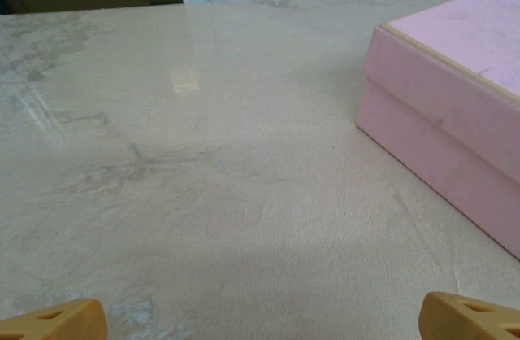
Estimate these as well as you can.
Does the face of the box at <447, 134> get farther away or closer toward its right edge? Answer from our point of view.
Closer.
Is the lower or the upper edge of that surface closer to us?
Upper.
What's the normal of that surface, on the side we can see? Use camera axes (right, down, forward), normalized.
x=-0.85, y=0.44, z=-0.29
